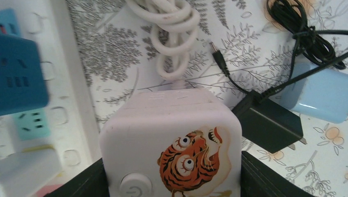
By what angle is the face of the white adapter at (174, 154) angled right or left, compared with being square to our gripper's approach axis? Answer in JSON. {"direction": "right", "degrees": 3}
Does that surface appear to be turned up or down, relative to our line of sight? Down
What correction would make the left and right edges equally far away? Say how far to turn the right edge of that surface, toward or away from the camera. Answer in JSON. {"turn": "toward", "degrees": 1}
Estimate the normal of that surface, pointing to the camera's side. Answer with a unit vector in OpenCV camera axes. (0.01, 0.13, -0.99)
